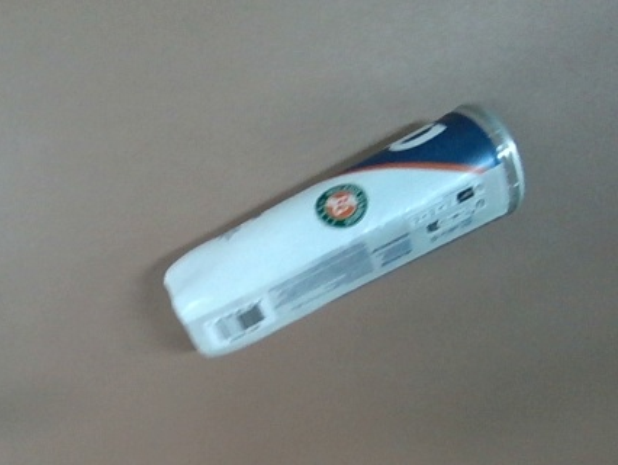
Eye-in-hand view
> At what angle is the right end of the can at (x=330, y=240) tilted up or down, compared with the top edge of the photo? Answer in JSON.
{"direction": "up", "degrees": 29}
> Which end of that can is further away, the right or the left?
the right end
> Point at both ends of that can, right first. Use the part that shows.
(x=513, y=140) and (x=181, y=322)
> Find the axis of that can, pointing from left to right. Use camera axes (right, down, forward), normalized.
x=0.87, y=-0.47, z=0.16
